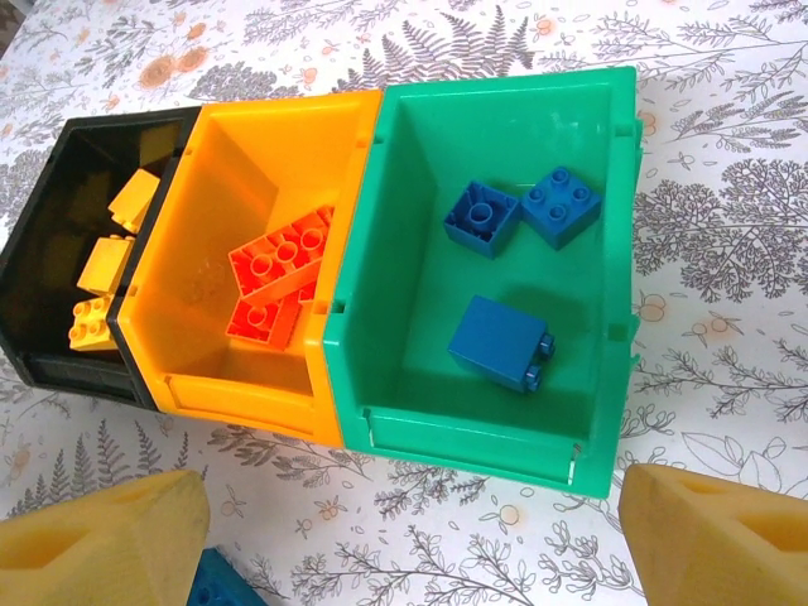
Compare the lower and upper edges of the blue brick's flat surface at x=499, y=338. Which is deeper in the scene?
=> Upper.
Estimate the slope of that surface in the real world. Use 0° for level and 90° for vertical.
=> 0°.
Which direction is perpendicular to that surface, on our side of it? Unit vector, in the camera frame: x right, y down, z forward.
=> [-0.31, -0.35, -0.88]
